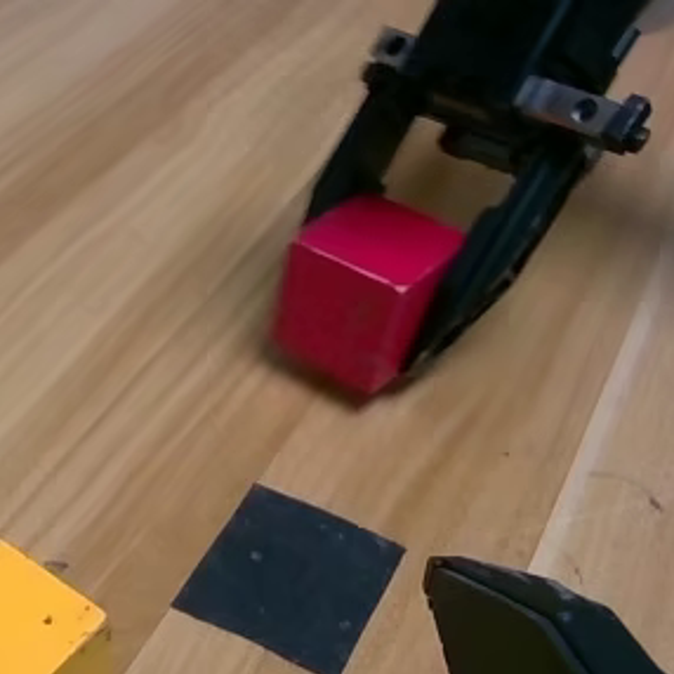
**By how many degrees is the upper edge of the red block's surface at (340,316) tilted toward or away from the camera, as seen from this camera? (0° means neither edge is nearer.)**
25° toward the camera.

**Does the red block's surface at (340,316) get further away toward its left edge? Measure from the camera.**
Yep.

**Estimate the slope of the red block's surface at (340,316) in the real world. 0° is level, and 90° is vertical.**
85°.

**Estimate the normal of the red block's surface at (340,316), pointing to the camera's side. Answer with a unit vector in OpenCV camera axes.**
[-0.53, 0.38, -0.76]

